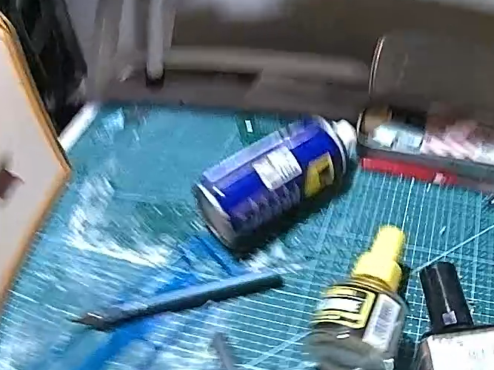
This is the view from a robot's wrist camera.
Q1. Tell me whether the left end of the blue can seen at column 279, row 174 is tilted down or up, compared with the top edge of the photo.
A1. down

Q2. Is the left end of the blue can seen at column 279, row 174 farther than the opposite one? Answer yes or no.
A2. no

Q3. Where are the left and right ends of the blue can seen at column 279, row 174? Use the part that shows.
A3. column 206, row 219 and column 355, row 131

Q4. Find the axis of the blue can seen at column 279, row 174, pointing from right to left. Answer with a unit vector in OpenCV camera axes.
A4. [-0.82, 0.48, -0.31]

